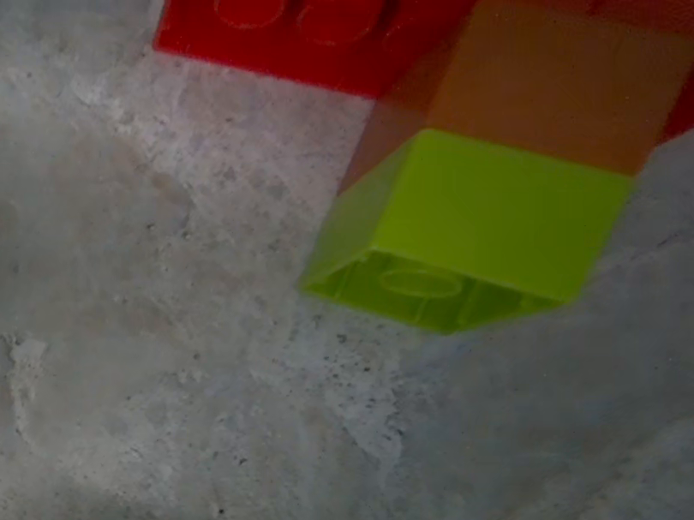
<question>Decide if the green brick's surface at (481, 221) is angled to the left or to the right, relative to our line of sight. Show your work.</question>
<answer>Normal (right, down, forward): x=0.39, y=-0.23, z=-0.89
Result: Right</answer>
